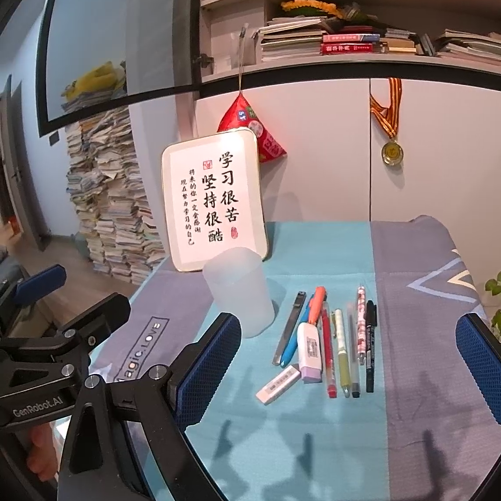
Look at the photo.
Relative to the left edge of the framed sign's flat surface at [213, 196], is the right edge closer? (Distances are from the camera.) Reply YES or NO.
YES

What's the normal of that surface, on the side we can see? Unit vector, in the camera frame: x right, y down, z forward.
(-0.16, 0.13, -0.98)

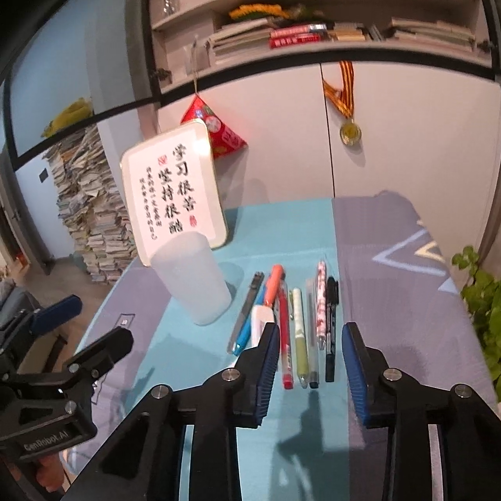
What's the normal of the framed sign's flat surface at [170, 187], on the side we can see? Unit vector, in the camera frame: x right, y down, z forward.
(-0.09, 0.17, -0.98)

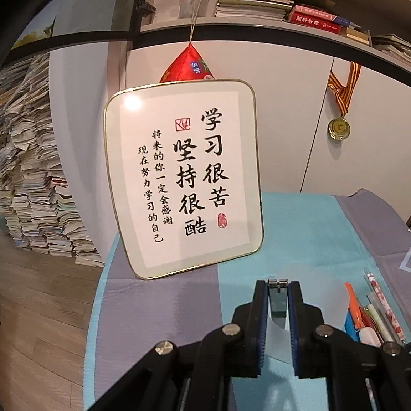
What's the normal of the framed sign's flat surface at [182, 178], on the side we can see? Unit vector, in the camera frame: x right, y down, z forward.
(0.17, 0.18, -0.97)

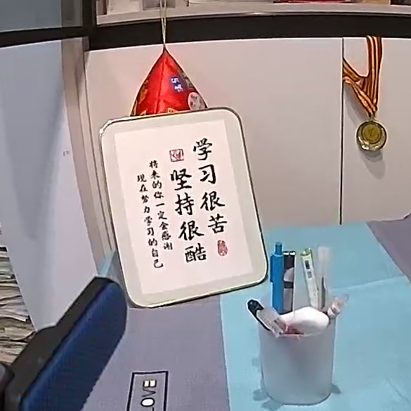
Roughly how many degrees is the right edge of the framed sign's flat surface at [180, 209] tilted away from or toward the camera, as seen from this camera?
Away from the camera by 7 deg.

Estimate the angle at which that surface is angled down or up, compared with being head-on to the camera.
Up by 3 deg.

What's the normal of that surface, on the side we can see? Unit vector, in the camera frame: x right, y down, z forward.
(0.17, -0.06, -0.98)

